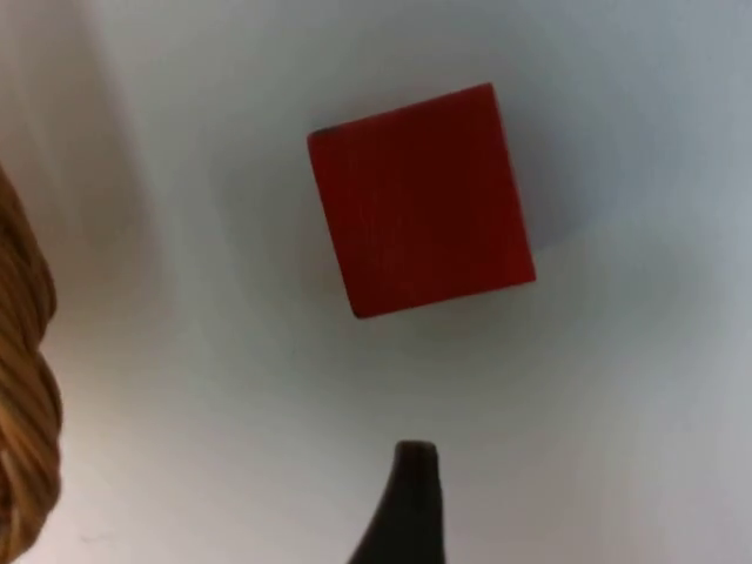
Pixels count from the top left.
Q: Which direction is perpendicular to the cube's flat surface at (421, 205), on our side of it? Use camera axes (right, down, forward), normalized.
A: [-0.20, 0.13, -0.97]
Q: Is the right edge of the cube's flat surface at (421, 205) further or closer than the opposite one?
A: closer
